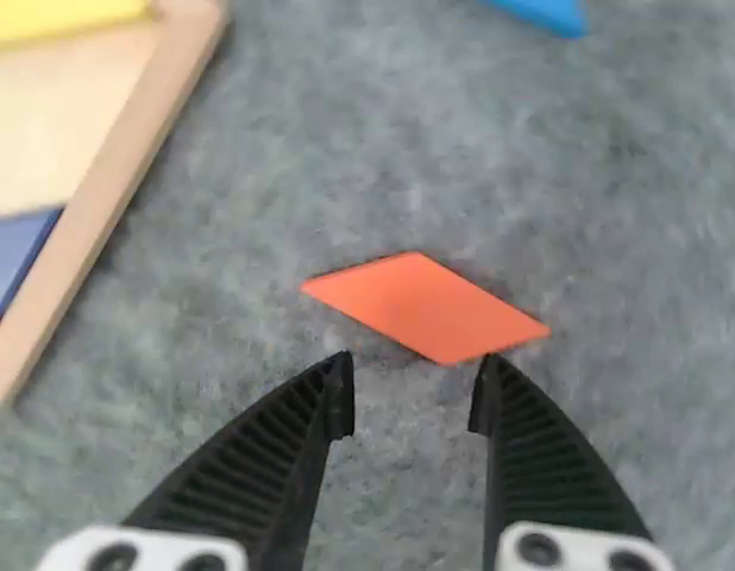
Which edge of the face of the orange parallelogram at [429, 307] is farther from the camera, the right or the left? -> right
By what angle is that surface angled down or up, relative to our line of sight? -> 13 deg down
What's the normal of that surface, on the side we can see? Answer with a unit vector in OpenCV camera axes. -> [0.15, 0.18, -0.97]
